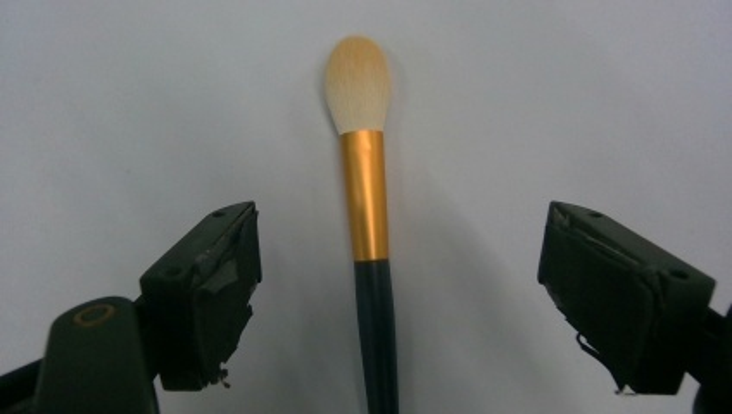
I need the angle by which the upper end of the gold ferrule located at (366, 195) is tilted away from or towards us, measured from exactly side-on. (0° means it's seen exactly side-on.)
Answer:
Away from us by 7 degrees.
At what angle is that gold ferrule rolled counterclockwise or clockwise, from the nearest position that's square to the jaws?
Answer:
Counterclockwise by 6 degrees.
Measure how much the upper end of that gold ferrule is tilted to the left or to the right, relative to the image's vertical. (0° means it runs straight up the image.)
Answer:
To the left by 5 degrees.
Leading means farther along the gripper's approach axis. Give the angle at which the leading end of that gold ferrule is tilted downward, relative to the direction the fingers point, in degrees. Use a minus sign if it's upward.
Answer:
-67
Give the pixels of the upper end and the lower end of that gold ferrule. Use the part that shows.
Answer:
(360, 130) and (372, 260)
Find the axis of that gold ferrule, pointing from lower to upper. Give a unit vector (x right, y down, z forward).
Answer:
x=-0.09, y=-0.99, z=0.09
